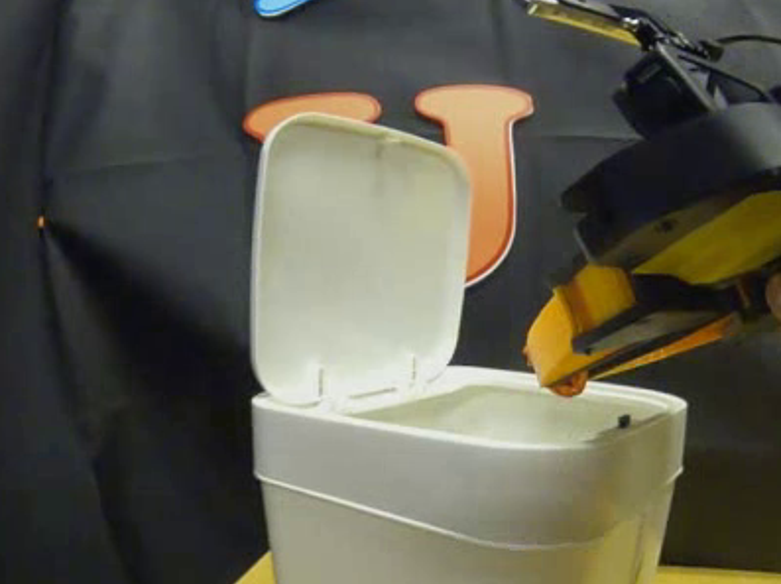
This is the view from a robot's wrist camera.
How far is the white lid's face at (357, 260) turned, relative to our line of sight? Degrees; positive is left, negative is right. -48
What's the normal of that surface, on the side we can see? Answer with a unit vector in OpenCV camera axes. x=0.77, y=0.05, z=-0.64
